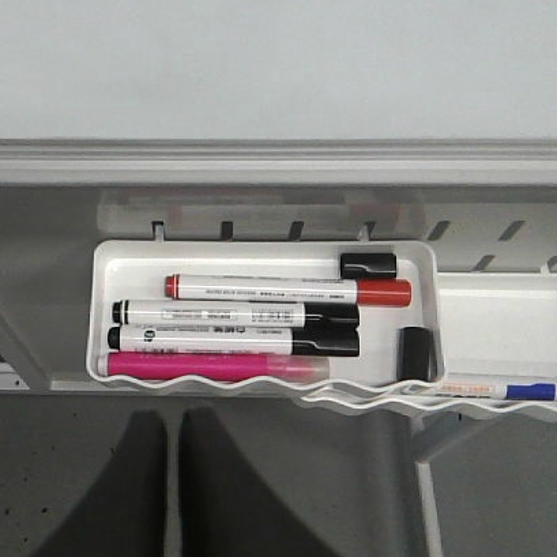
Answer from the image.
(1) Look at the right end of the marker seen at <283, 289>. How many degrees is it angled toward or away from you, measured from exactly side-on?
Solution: 7 degrees away
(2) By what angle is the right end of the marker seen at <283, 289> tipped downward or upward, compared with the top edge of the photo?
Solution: 2 degrees down
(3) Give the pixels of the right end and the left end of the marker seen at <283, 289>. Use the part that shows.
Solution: <410, 294> and <165, 285>
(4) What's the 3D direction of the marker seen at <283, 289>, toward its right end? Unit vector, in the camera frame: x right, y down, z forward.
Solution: [0.99, 0.04, 0.11]
